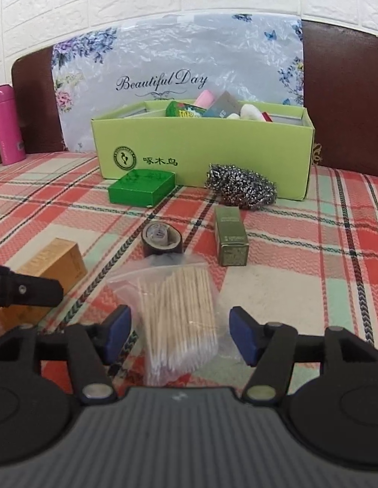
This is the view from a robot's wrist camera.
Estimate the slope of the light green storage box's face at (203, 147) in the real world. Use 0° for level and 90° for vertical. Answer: 88°
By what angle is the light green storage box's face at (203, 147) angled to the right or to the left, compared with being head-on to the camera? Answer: 18° left
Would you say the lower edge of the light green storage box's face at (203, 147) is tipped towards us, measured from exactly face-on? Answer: Nope
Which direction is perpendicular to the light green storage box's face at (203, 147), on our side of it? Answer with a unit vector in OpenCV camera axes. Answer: (-0.34, 0.60, -0.73)
